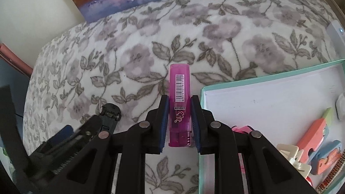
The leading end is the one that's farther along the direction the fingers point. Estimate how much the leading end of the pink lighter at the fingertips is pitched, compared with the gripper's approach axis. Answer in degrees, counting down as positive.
-50
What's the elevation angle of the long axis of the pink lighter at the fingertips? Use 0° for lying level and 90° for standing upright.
2°
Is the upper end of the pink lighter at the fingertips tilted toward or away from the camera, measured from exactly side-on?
Away
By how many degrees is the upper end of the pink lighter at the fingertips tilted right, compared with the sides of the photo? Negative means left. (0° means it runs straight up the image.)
0
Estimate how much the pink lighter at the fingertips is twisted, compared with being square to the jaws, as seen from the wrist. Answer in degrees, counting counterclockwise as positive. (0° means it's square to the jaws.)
0
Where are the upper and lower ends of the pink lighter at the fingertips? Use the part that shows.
[179, 63] and [180, 146]
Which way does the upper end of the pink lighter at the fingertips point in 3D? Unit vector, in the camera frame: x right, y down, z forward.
x=0.01, y=-0.98, z=0.19
